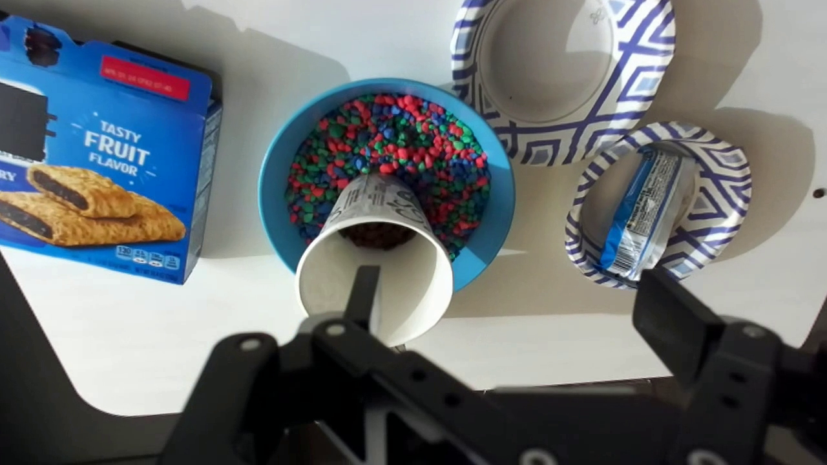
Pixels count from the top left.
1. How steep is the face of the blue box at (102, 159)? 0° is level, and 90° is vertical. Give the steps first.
Normal (right, down, forward): (0.08, 0.48, -0.87)
Up: (0.06, 0.49, -0.87)
Result: 2 degrees
